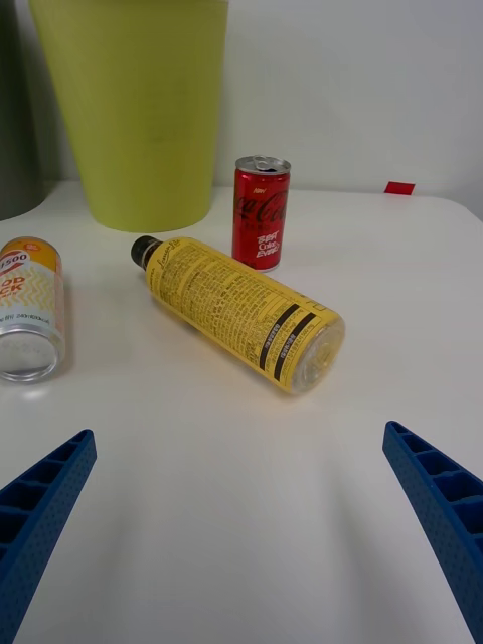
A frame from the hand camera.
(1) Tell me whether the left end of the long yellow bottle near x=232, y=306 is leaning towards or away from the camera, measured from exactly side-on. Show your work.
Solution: Ends: left x=132, y=246; right x=330, y=364
Axis, right to left (right, down, forward): x=-0.72, y=-0.45, z=0.53
Result: Away
